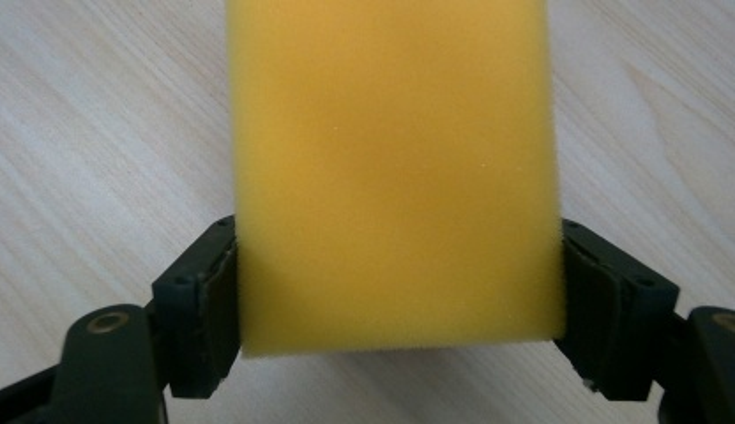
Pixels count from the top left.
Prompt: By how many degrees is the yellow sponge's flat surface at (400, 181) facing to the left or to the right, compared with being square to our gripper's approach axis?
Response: Left by 1 degree.

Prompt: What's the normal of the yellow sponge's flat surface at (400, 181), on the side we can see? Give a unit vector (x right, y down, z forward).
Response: [0.01, -0.01, -1.00]

